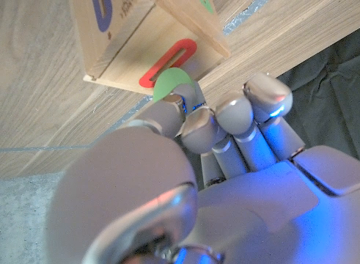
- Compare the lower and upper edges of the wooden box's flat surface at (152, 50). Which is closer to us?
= upper
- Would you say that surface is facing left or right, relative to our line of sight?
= right
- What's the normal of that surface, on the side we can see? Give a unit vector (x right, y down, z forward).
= (0.24, 0.93, -0.29)
